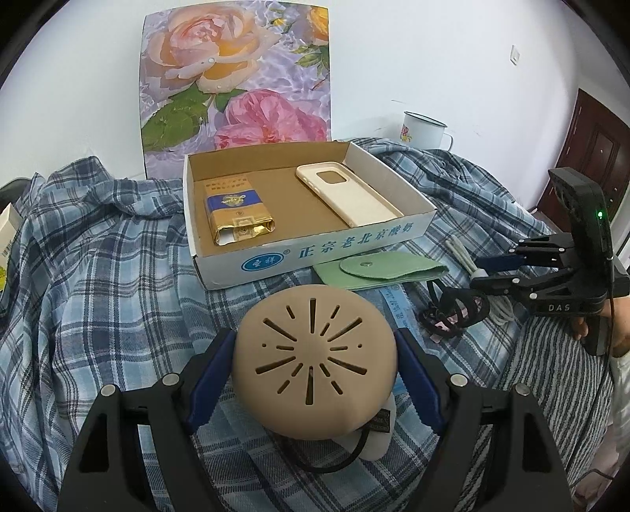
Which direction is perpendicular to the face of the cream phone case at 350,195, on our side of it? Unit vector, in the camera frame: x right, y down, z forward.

x=0.15, y=-0.69, z=-0.71

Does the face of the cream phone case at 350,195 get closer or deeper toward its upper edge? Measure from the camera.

deeper

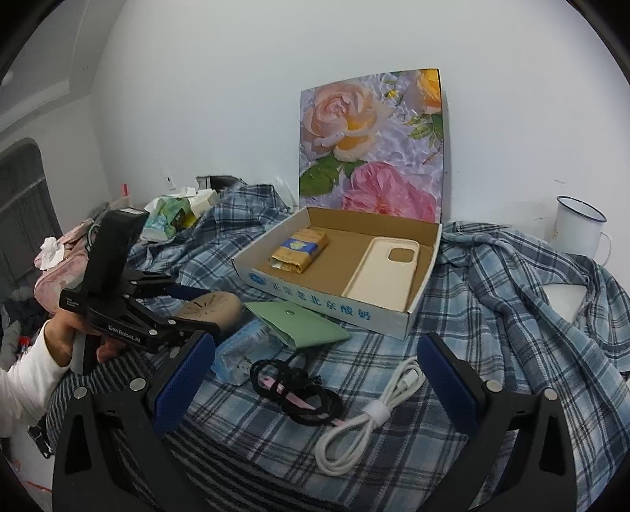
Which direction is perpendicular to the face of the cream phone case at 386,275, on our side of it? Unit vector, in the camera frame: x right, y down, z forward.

x=-0.16, y=-0.82, z=-0.55

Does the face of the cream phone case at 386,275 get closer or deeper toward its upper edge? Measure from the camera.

deeper

